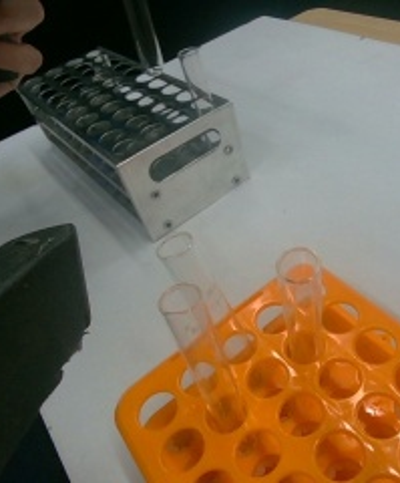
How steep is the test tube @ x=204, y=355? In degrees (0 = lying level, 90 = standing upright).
83 deg.
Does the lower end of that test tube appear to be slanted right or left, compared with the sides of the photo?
Right.
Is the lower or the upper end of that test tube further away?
The lower end.
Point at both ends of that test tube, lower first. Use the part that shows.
x=234, y=429 and x=175, y=285
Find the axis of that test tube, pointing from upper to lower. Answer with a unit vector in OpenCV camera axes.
[0.26, 0.78, 0.57]
